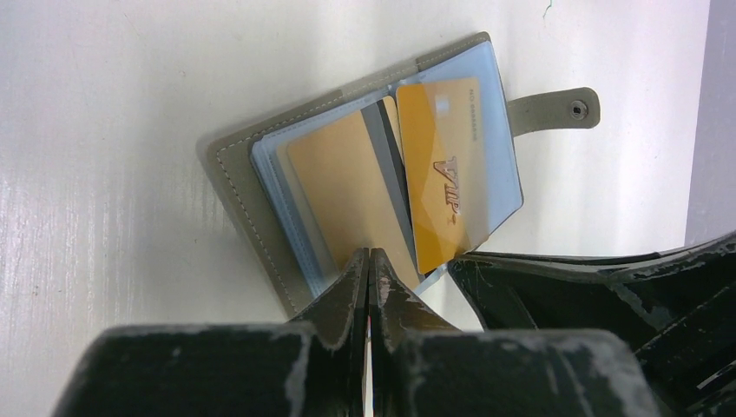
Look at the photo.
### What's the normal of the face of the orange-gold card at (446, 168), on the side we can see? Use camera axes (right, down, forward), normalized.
x=0.59, y=0.11, z=-0.80

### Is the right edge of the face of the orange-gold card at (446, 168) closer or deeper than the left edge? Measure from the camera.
Deeper

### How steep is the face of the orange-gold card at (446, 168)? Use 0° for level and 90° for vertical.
2°

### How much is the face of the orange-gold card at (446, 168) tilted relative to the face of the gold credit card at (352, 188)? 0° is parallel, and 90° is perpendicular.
1°

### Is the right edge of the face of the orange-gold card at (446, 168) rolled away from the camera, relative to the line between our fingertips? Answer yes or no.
Yes

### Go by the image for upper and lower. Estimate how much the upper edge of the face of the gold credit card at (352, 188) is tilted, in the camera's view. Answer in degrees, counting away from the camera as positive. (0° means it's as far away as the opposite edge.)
-5

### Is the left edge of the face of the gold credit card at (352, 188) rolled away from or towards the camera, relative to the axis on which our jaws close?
Towards

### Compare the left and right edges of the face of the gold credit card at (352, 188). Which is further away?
Right

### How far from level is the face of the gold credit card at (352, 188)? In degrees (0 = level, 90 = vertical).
2°

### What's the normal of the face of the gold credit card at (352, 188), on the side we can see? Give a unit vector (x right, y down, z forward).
x=0.61, y=0.11, z=-0.78

